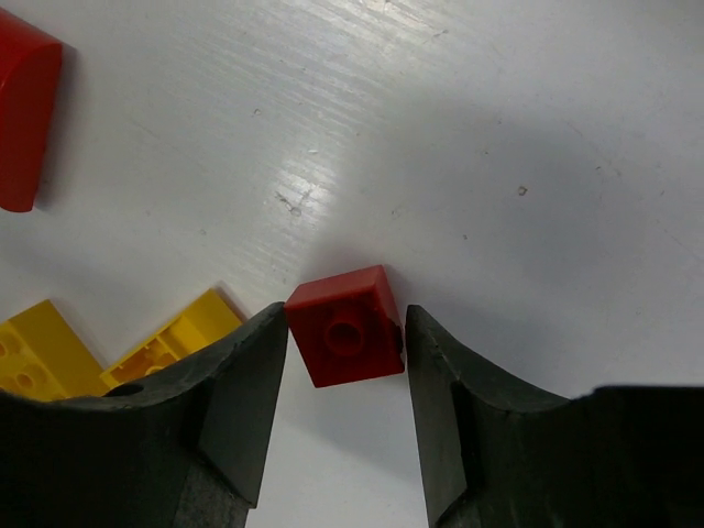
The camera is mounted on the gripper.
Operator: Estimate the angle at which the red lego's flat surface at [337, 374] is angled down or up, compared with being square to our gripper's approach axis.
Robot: Up by 30 degrees.
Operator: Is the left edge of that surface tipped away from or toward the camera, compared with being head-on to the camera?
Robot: Away.
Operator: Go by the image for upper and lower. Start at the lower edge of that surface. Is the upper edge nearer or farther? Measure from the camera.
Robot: Nearer.
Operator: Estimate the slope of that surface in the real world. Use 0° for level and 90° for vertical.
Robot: 2 degrees.
